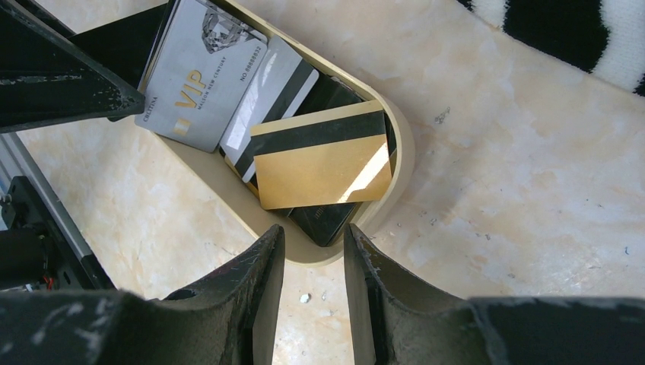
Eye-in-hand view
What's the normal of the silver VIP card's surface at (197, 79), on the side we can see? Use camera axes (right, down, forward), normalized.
(0.32, 0.48, -0.82)
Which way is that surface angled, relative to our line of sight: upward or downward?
Down.
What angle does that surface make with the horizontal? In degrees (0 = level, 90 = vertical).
53°.
